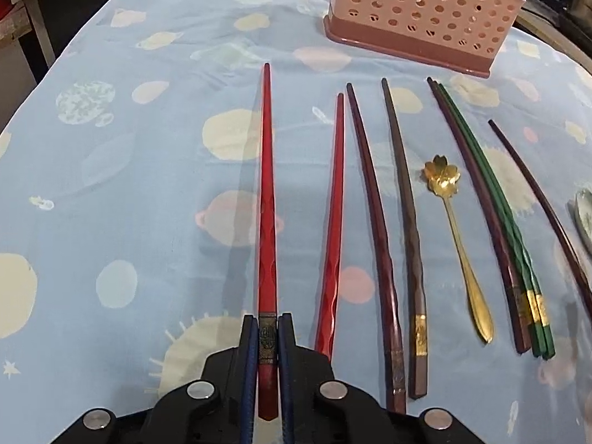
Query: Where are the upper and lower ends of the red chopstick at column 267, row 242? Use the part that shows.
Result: column 266, row 63 and column 267, row 420
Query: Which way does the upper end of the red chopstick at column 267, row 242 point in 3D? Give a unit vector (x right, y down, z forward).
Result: (-0.06, -0.76, 0.65)
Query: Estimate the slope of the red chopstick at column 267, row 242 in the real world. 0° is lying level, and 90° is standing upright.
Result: 9 degrees
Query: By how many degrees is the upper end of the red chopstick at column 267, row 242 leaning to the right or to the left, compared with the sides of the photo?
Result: 0 degrees
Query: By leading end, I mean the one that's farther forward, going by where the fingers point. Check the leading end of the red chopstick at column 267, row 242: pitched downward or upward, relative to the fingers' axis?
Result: Up
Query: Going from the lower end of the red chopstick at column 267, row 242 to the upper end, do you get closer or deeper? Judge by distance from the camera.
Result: Deeper
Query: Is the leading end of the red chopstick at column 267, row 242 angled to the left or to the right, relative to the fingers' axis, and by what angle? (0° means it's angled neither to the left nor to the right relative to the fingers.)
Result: 0 degrees
